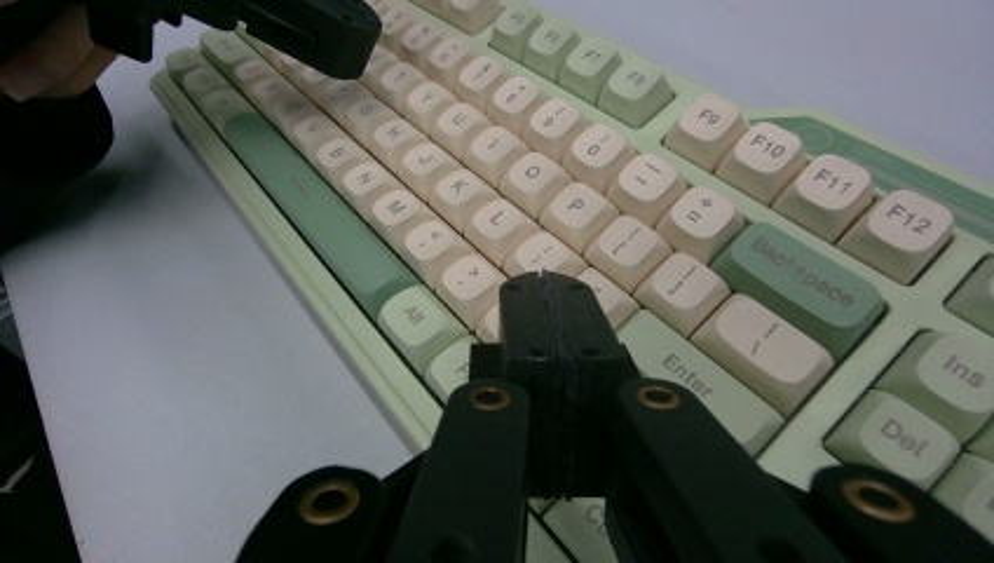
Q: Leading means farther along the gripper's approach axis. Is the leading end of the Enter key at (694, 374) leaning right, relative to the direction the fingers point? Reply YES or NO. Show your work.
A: Ends: left (625, 321); right (773, 433)
Axis, right to left (right, down, forward): x=-0.68, y=-0.56, z=0.47
Fingers: x=-0.01, y=-0.31, z=0.95
Result: NO
